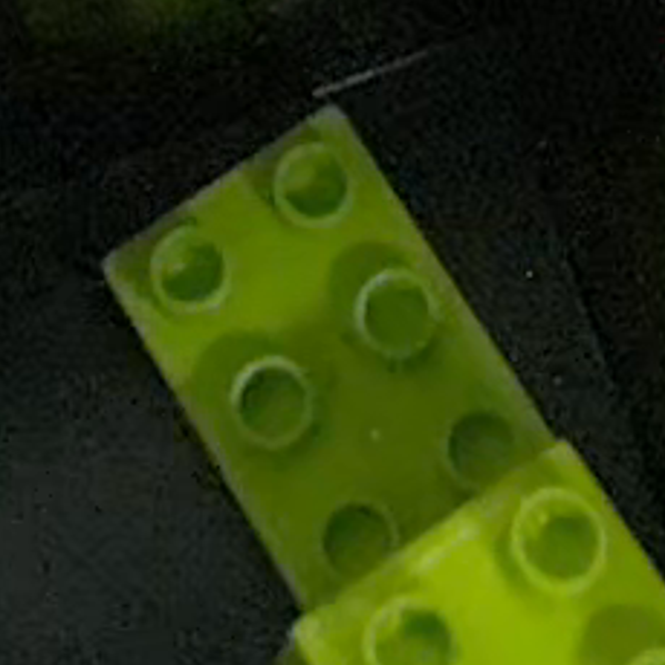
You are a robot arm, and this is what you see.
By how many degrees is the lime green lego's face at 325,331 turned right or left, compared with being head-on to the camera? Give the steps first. Normal (right, down, forward): [-0.22, -0.10, -0.97]
Result: left by 13°
